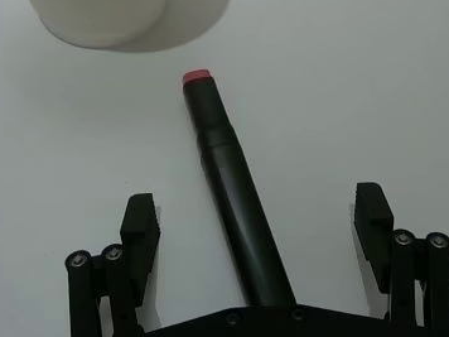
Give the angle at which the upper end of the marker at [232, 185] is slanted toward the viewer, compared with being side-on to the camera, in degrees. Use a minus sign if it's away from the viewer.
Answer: -22
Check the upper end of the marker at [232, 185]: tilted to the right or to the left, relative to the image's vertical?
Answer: left
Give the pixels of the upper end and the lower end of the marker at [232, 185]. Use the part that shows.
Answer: [193, 71] and [275, 312]
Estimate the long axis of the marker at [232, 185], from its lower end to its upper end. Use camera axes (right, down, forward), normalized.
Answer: x=-0.30, y=-0.87, z=0.39
